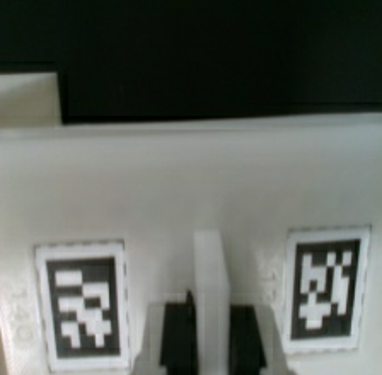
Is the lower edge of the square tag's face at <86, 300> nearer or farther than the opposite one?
farther
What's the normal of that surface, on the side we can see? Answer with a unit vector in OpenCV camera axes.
(0.03, 0.30, -0.95)
